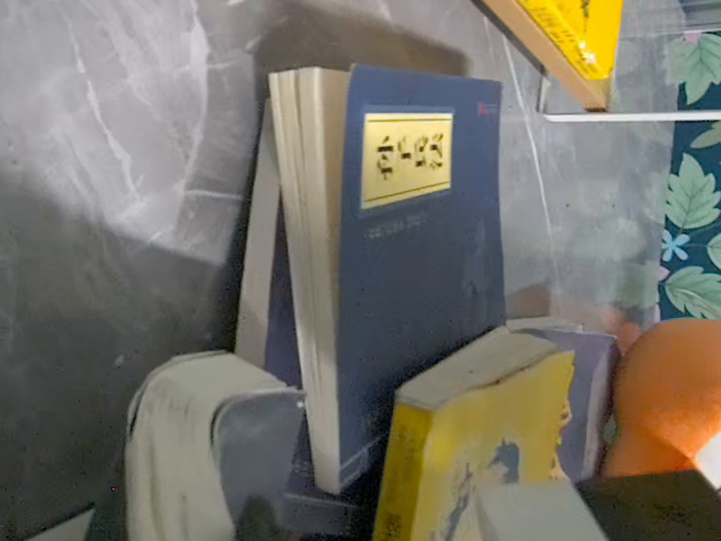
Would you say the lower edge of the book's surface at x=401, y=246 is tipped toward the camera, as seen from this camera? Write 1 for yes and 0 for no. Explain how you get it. Normal (right, down, forward): (0.91, 0.11, -0.41)
Result: 0
